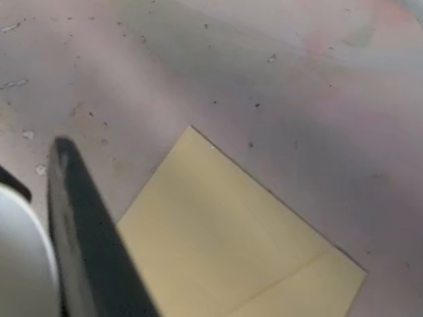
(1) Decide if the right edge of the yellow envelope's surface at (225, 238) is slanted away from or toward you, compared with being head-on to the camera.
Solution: Away.
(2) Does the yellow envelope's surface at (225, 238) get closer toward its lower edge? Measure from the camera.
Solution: Yes.
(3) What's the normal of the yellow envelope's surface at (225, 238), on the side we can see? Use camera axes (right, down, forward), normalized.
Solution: [0.13, -0.34, -0.93]
